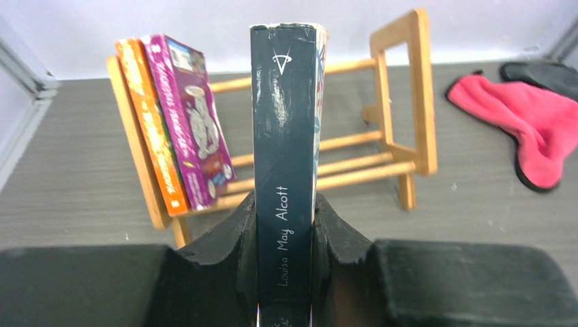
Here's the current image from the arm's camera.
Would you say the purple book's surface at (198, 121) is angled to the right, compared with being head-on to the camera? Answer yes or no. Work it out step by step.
Normal (right, down, forward): x=0.98, y=-0.19, z=-0.08
Result: Yes
